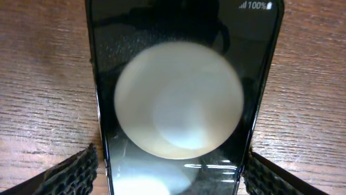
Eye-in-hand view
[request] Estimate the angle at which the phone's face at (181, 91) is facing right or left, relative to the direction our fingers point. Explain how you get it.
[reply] Normal (right, down, forward): [-0.01, 0.35, -0.94]
Fingers: [0.00, -0.44, 0.90]
Result: Left by 1°
